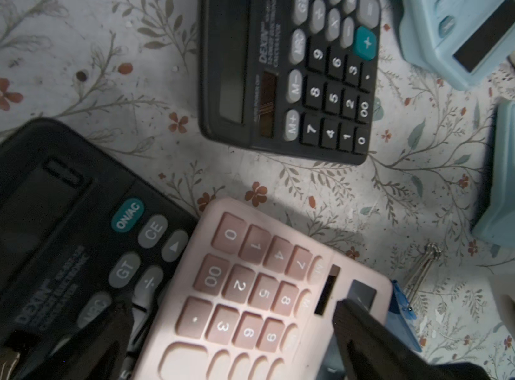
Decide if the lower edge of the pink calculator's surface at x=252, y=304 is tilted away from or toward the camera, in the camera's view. away
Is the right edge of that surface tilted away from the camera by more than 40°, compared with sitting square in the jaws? no
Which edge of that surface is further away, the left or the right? right
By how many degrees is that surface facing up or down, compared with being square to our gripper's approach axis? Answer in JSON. {"direction": "up", "degrees": 23}
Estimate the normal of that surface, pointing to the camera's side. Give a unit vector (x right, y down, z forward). x=0.44, y=0.07, z=-0.89
